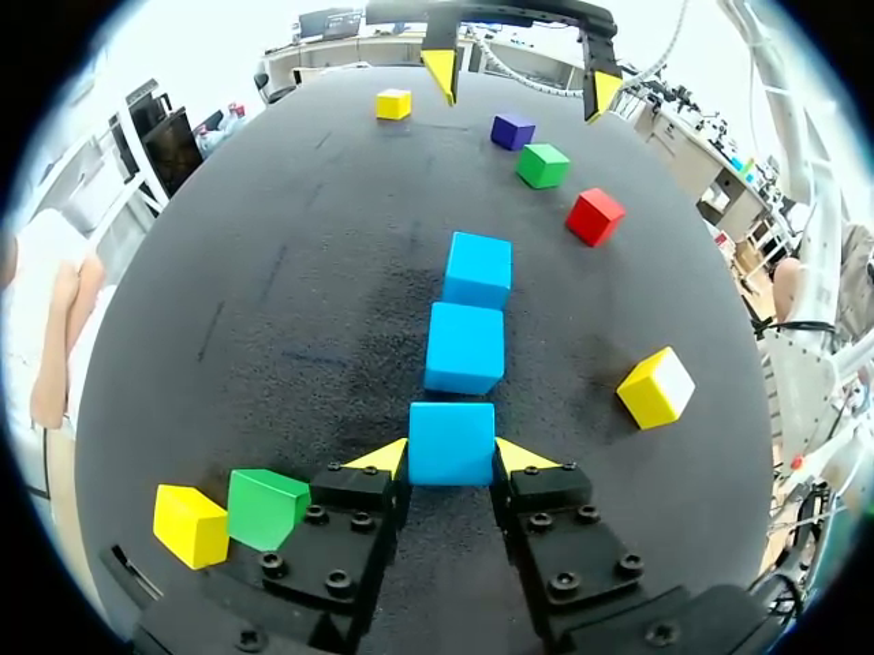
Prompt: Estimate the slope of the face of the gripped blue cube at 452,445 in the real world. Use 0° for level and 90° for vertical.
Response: 7°

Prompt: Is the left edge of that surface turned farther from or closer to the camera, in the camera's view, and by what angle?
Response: closer to the camera by 5°

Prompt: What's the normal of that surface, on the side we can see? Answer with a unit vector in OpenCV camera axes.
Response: (0.03, -0.34, -0.94)

